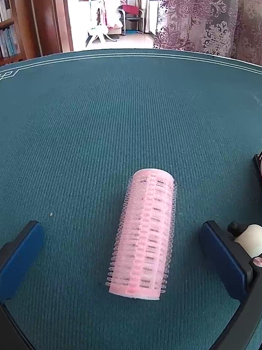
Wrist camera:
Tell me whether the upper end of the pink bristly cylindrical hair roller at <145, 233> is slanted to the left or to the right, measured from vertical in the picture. right
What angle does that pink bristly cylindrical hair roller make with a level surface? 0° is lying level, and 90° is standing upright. 0°
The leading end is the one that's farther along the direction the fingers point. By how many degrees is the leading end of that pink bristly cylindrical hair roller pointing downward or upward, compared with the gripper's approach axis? 41° up
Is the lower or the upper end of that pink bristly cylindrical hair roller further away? upper
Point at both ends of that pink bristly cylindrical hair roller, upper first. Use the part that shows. <155, 168> and <132, 297>
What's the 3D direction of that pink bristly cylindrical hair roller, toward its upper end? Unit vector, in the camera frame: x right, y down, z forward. (0.18, -0.83, 0.53)
